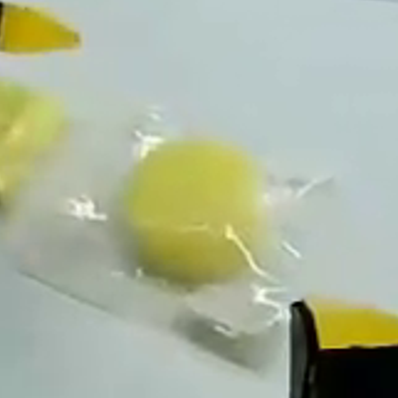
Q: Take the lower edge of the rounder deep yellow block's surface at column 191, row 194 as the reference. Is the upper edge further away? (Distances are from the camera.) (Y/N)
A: Y
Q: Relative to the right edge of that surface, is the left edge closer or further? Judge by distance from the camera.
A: further
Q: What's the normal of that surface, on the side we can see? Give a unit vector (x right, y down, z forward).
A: [-0.16, -0.61, -0.78]
